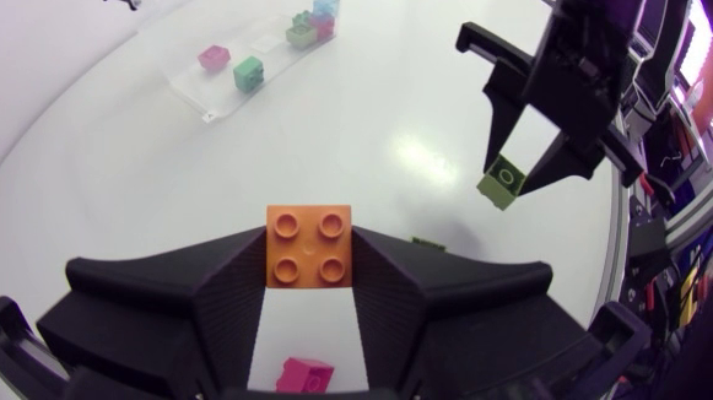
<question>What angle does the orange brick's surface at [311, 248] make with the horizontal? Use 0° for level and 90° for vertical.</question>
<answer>16 degrees</answer>
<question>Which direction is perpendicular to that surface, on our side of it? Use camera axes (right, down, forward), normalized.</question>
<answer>x=0.17, y=-0.16, z=-0.97</answer>
